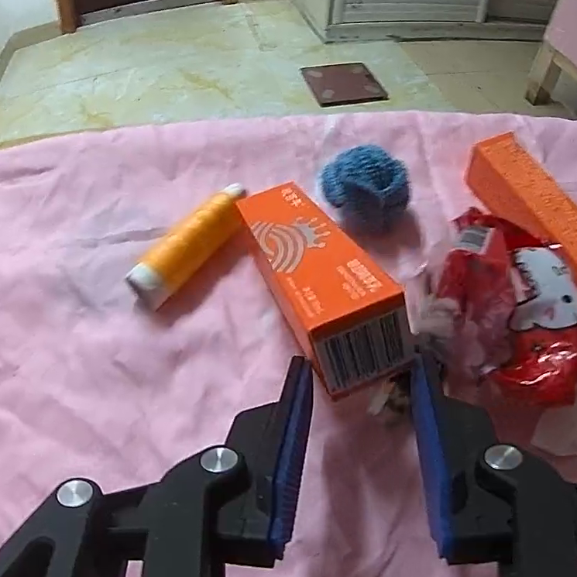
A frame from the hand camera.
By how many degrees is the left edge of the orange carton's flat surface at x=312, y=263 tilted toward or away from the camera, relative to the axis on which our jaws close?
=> Away from the camera by 9°
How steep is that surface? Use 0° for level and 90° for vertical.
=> 24°
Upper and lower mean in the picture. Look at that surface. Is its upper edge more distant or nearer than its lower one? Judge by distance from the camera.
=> More distant
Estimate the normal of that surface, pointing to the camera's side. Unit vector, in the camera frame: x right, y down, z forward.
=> (-0.22, -0.80, -0.57)
